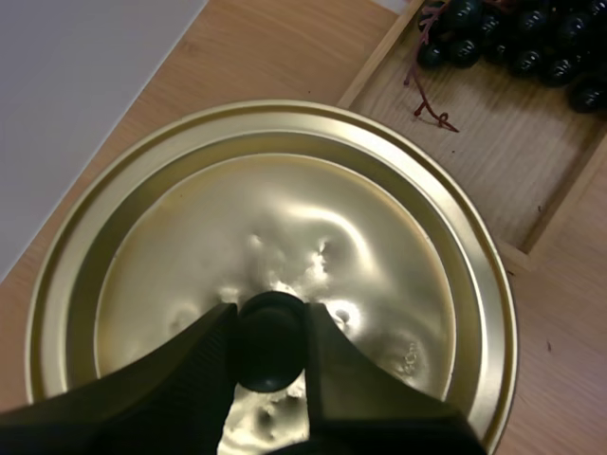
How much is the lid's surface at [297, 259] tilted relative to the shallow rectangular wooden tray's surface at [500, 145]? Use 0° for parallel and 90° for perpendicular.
7°.

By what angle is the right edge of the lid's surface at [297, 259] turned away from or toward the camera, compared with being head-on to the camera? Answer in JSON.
{"direction": "toward", "degrees": 3}

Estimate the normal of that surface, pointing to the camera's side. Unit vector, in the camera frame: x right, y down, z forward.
(-0.03, -0.07, -1.00)

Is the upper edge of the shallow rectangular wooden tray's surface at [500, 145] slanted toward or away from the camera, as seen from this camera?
Away.

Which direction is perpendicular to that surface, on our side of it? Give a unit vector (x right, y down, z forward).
(-0.13, -0.15, -0.98)

